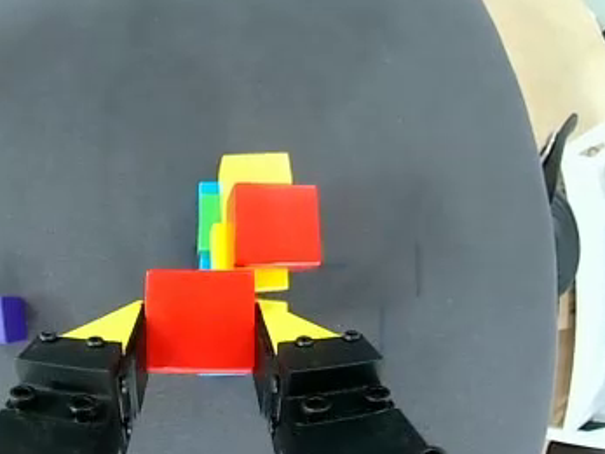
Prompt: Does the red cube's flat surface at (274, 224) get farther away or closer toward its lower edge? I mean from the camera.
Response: closer

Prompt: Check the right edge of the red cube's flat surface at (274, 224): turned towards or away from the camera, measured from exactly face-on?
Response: away from the camera

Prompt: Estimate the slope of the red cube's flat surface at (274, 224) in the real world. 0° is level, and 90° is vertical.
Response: 1°

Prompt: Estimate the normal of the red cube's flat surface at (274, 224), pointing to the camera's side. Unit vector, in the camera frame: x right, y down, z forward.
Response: [0.25, -0.18, -0.95]

